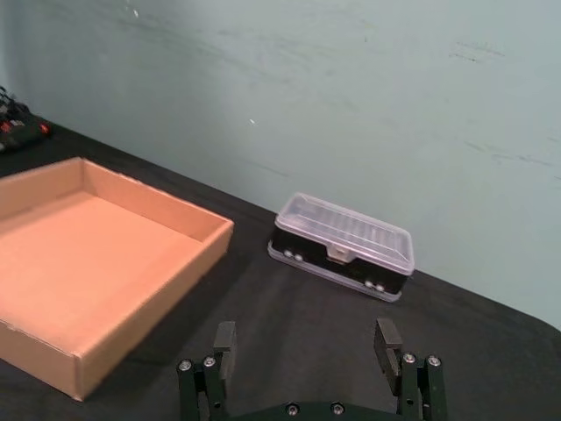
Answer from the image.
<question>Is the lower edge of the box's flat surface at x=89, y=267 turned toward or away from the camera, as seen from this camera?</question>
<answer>toward</answer>
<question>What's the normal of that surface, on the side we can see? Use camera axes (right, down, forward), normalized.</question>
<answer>x=0.26, y=-0.86, z=-0.45</answer>
